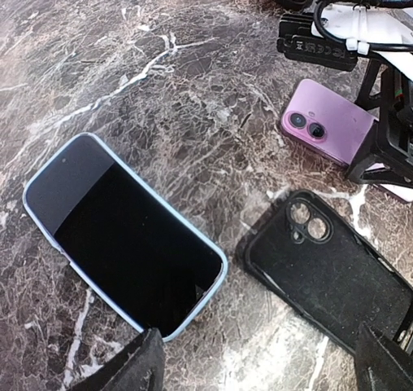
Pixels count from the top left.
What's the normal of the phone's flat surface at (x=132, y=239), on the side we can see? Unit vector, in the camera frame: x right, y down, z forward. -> x=0.07, y=-0.31, z=-0.95
